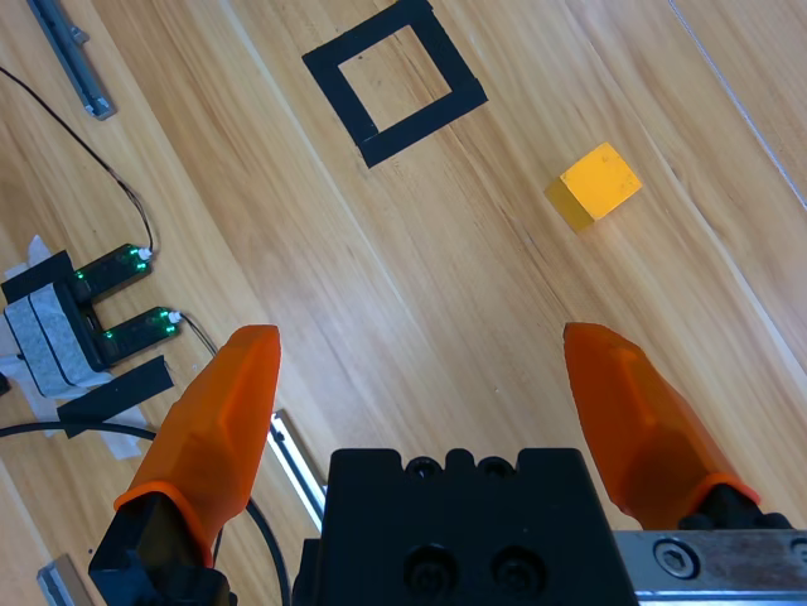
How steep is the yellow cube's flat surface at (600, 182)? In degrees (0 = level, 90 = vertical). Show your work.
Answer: Normal (right, down, forward): [-0.04, -0.05, -1.00]
Up: [-0.03, -0.08, -1.00]
Result: 2 degrees
